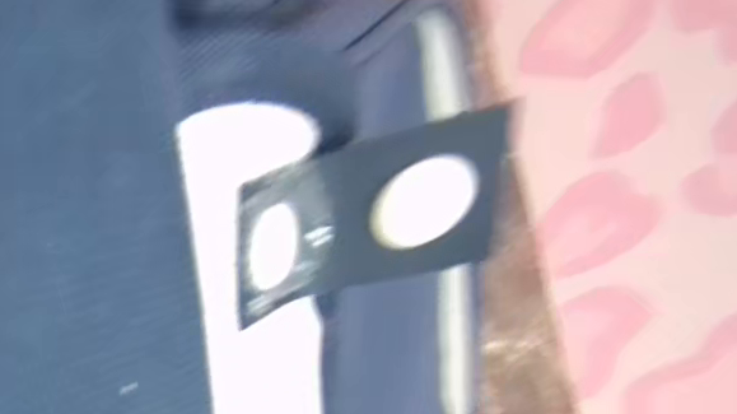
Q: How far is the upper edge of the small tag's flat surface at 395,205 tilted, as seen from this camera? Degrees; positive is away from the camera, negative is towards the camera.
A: -1
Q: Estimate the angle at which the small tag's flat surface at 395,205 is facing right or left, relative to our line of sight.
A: Right by 40°
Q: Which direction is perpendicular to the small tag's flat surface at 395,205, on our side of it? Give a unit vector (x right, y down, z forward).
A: x=0.63, y=0.01, z=-0.78
